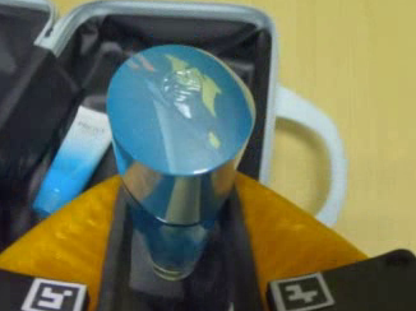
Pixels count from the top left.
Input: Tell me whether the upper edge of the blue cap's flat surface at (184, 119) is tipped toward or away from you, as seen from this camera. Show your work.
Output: Normal (right, down, forward): x=0.11, y=-0.16, z=-0.98
Result: away from me
